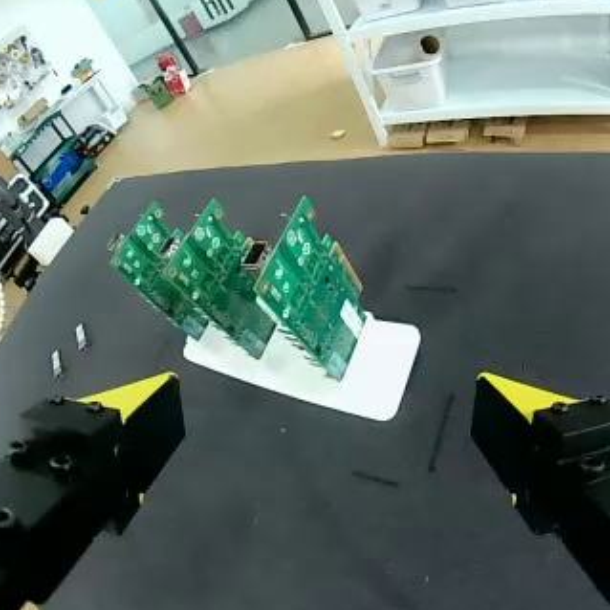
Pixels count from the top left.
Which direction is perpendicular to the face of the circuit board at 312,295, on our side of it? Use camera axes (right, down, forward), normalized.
(0.82, 0.13, -0.55)

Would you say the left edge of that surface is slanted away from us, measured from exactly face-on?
nope

